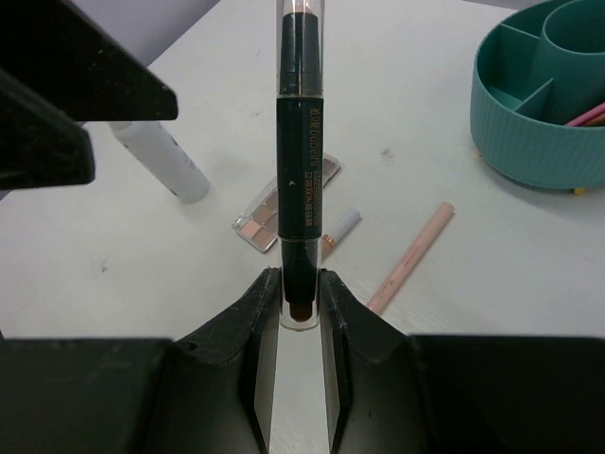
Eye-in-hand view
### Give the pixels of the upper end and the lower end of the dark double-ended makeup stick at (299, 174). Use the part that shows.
(299, 0) and (300, 330)

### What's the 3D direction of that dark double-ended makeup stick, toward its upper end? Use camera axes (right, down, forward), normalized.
(0.00, -0.98, -0.21)

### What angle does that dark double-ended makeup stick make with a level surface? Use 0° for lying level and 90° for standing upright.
40°

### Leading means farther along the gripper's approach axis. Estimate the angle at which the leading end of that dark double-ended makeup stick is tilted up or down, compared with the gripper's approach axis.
up by 53°

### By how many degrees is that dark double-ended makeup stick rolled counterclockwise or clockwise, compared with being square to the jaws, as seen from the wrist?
0°

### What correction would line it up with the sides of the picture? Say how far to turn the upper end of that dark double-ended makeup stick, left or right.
0°

